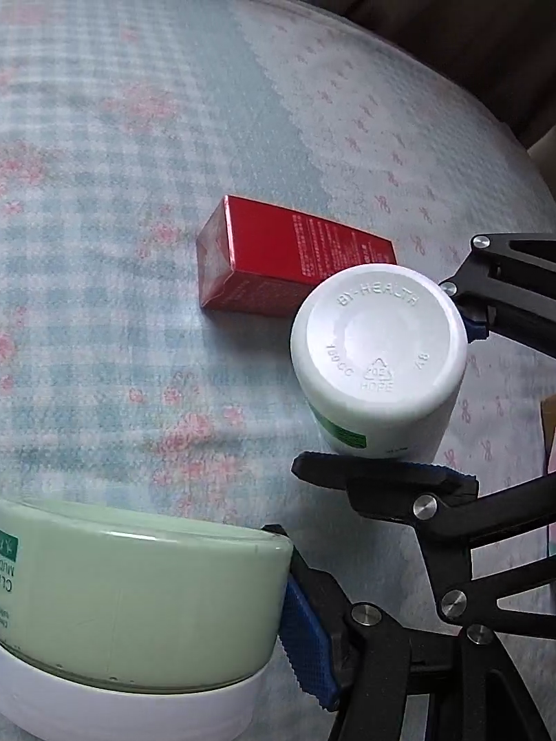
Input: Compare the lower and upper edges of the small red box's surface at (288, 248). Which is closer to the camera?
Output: Lower
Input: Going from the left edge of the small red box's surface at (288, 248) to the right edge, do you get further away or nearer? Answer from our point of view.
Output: Further away
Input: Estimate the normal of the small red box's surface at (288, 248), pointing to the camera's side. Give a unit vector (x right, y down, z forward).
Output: [0.49, -0.22, -0.84]
